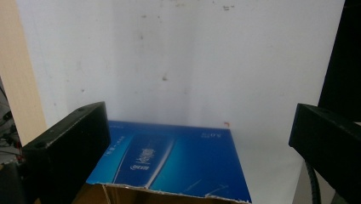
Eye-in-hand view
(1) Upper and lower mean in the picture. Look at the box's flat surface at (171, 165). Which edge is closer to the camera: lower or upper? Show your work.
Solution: Normal (right, down, forward): x=0.04, y=-0.95, z=-0.30
Result: the lower edge
